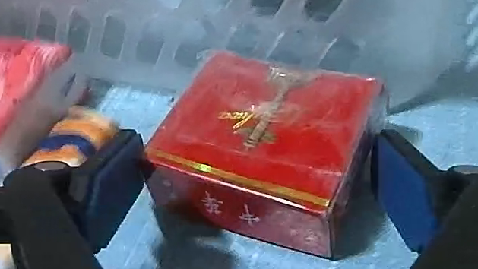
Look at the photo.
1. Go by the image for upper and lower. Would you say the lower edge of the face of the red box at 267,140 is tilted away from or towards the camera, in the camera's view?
towards
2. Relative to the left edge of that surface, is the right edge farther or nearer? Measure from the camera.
nearer
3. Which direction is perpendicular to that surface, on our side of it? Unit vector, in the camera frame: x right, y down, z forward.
x=-0.16, y=-0.57, z=-0.80
